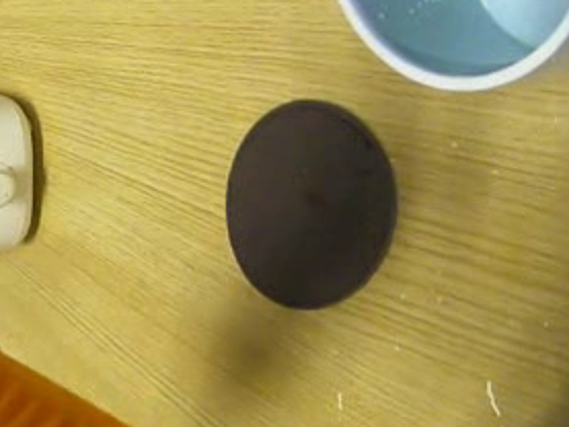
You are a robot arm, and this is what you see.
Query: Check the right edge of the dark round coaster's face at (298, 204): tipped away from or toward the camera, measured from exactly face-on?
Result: toward the camera
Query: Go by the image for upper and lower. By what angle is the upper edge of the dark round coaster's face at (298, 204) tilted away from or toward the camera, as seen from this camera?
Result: 6 degrees toward the camera
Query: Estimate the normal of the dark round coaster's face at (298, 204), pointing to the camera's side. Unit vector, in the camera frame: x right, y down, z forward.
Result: [-0.64, 0.09, -0.76]
